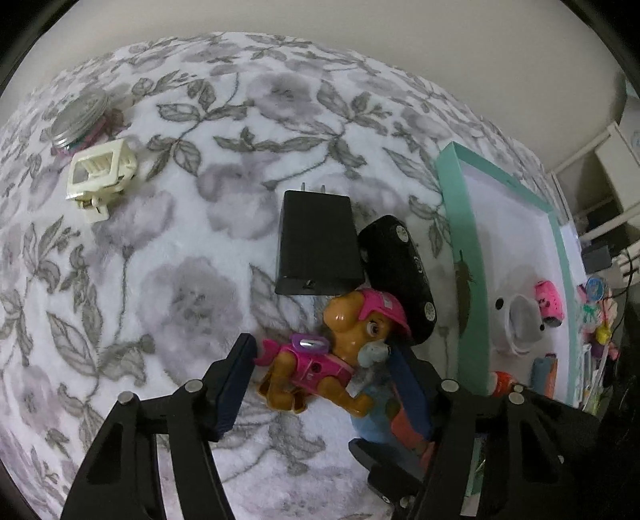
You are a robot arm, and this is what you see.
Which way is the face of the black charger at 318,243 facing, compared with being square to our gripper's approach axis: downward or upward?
Upward
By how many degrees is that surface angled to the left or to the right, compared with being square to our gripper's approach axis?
14° to the right
